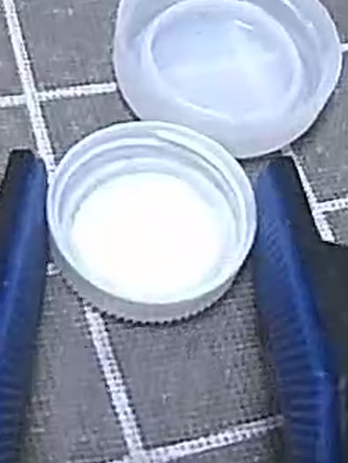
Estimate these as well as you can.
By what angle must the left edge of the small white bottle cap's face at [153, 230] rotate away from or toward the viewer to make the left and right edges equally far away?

turn it away from the viewer by 3°

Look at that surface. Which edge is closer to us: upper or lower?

lower

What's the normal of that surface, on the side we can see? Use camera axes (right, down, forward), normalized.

x=0.07, y=-0.30, z=-0.95

